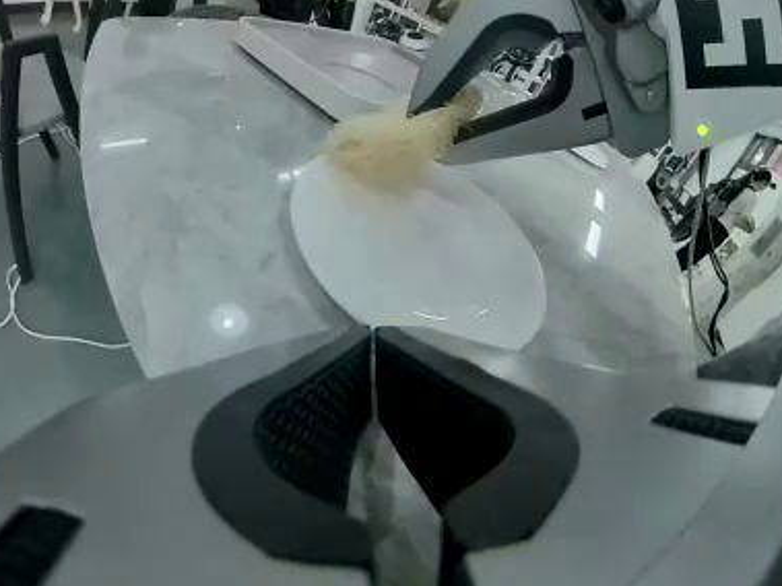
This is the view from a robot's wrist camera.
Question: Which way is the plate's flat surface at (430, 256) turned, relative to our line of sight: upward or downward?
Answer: Up.

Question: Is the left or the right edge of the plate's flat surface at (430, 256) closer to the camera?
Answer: Left.

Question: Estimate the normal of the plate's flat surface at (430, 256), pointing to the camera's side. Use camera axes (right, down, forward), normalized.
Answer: (0.37, -0.54, -0.76)

